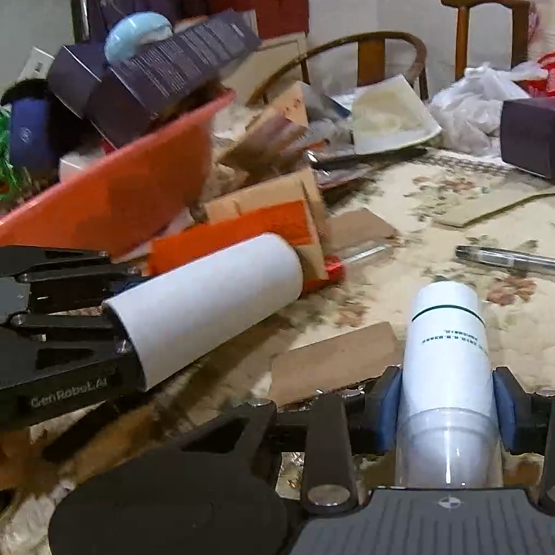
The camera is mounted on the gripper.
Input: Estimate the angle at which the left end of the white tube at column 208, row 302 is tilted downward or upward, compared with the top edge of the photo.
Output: down by 29°
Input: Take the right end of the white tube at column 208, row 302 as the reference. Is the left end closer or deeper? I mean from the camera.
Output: closer
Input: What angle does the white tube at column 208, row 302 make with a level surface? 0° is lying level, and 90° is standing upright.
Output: 15°
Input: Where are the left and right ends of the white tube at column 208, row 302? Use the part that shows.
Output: column 123, row 351 and column 297, row 256
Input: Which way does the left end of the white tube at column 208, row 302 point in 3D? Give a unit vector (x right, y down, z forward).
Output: [-0.68, 0.35, -0.64]
